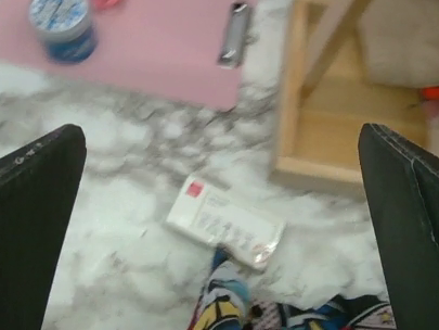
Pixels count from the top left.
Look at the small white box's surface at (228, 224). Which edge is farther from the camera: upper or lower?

upper

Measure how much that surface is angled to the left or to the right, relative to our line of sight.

right by 7 deg

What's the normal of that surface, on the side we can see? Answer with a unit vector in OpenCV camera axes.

[0.11, -0.28, -0.95]

